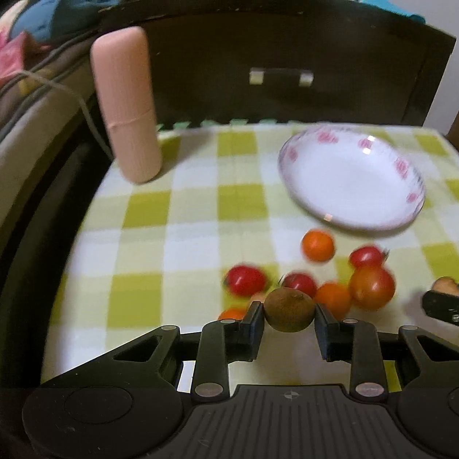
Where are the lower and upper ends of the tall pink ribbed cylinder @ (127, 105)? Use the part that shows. (144, 182) and (119, 29)
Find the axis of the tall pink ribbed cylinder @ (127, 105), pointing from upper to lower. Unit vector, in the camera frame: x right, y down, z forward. [0.02, 0.62, 0.78]
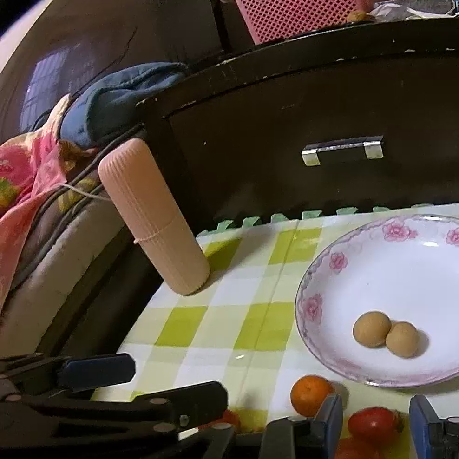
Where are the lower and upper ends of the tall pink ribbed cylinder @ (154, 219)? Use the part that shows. (197, 289) and (116, 147)
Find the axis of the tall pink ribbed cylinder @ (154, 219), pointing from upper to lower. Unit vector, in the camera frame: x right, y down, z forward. [0.40, 0.79, 0.47]
